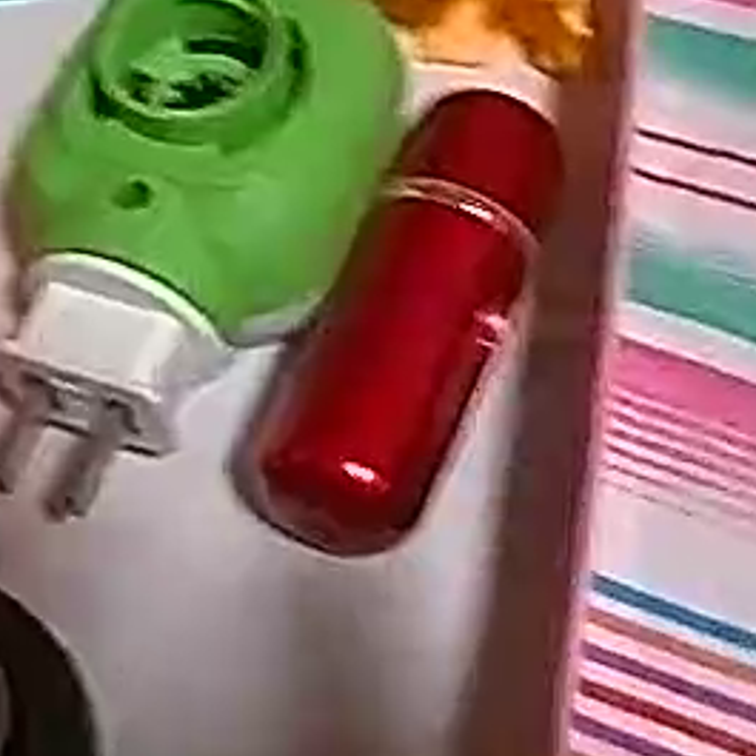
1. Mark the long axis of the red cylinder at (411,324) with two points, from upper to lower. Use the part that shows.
(513,100) and (308,546)
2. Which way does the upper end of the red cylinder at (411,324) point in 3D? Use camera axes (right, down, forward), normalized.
[0.39, -0.85, 0.36]
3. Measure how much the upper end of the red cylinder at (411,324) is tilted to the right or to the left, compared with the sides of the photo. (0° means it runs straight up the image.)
To the right by 25°
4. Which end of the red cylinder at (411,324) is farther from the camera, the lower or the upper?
The upper end
